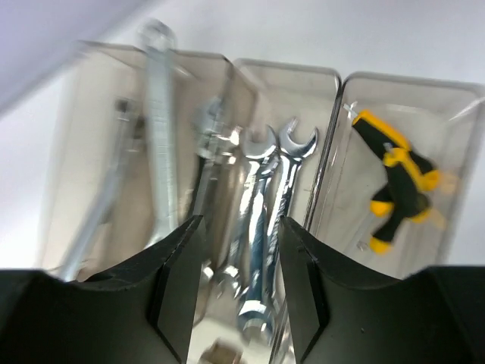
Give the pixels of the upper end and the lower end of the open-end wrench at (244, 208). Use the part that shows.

(263, 125) and (225, 295)

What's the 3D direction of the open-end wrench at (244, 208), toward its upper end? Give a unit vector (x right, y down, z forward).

[0.22, -0.97, -0.08]

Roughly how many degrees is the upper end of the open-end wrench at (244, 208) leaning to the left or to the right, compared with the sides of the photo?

to the right by 13 deg

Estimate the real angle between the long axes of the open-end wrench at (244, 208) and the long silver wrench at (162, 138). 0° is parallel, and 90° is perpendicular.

16 deg

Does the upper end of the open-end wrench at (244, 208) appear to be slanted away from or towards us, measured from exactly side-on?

towards us

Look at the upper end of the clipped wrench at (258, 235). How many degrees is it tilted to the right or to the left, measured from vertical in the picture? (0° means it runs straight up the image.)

to the right by 3 deg

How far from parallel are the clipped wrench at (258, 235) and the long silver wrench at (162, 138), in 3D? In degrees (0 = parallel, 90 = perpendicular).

20 deg

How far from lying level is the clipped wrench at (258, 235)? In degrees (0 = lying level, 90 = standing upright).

2 deg

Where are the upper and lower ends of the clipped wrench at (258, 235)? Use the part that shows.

(263, 137) and (251, 343)

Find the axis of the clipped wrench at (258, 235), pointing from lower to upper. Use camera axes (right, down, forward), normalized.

[0.06, -1.00, 0.04]

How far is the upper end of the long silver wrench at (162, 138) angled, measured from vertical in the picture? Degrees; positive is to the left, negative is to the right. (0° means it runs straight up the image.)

2

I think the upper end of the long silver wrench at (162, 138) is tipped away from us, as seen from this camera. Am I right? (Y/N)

N

